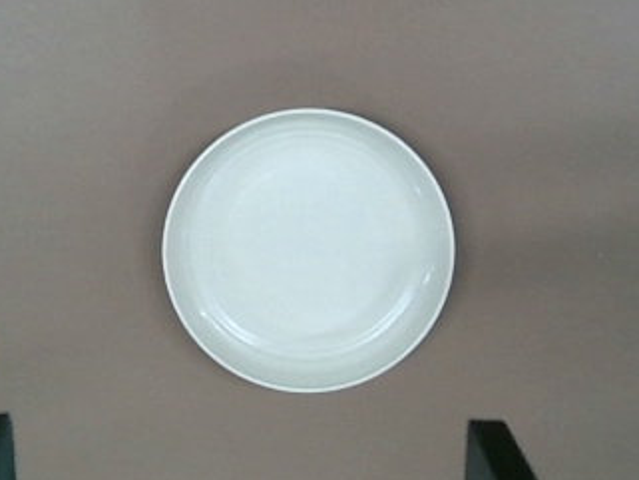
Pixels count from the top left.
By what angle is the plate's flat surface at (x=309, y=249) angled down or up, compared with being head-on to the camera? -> 14° down.
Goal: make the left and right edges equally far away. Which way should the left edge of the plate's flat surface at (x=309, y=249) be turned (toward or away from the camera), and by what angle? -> Turn it 1° away from the camera.
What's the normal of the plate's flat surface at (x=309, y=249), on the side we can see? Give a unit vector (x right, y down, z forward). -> [0.02, 0.24, -0.97]
